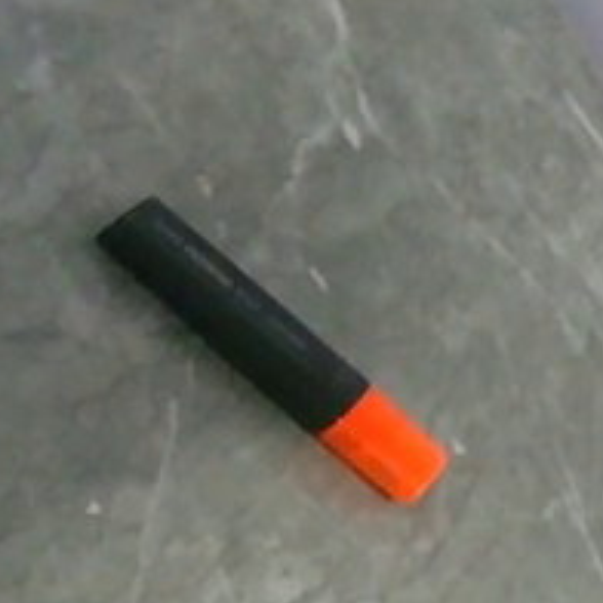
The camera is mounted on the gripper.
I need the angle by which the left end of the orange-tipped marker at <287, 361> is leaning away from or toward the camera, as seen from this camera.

toward by 6 degrees

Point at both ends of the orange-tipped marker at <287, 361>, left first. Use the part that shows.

<118, 218> and <432, 486>

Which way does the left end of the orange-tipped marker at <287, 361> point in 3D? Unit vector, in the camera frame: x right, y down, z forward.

[-0.69, -0.72, -0.09]

